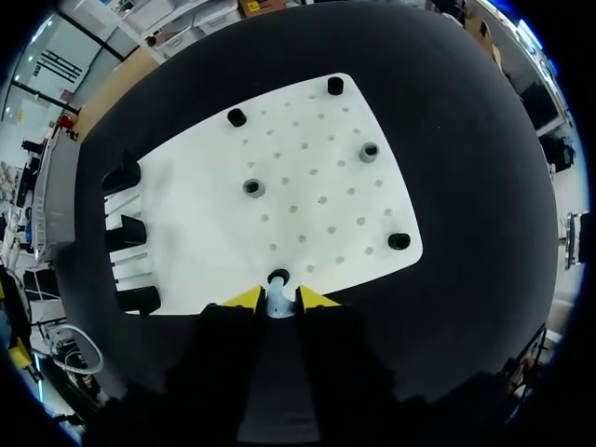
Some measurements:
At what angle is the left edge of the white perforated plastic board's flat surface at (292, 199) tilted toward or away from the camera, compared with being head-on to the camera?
away by 8°
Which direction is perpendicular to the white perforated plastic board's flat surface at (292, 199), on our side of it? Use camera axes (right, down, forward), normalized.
(-0.11, -0.04, -0.99)
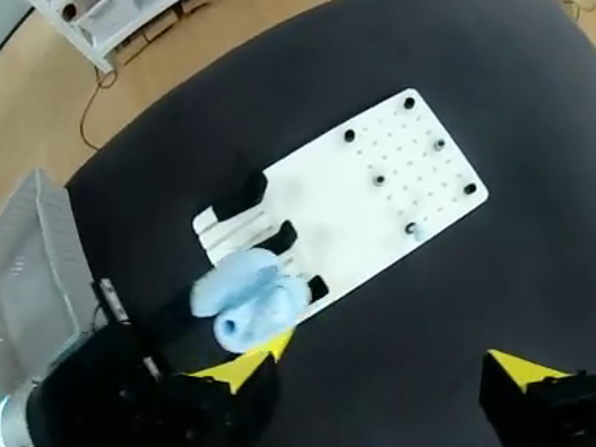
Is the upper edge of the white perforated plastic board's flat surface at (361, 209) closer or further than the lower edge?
further
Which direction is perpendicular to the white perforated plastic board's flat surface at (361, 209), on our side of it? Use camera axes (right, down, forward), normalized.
(-0.16, -0.15, -0.98)
